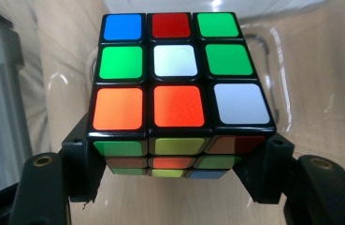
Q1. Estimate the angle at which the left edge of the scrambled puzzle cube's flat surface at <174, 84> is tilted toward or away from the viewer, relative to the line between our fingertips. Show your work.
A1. Normal (right, down, forward): x=0.08, y=-0.45, z=-0.89
Line between the fingertips: x=0.99, y=0.01, z=0.13
Result: 2 degrees away.

